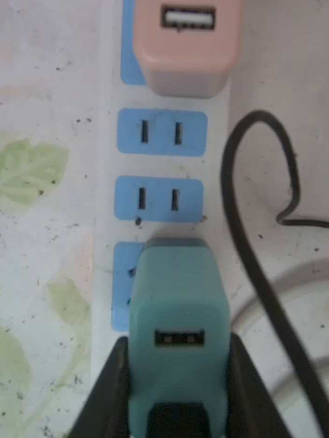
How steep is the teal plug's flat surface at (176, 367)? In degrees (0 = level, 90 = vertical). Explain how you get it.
Normal (right, down, forward): (-0.02, 0.17, -0.98)
Up: (-0.04, 0.21, -0.98)
Result: 3°.
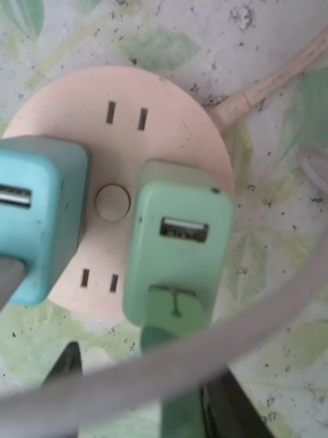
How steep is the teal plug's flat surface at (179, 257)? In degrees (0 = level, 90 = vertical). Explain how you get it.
Normal (right, down, forward): (0.05, 0.28, -0.96)
Up: (0.08, 0.30, -0.95)
Result: 2°.
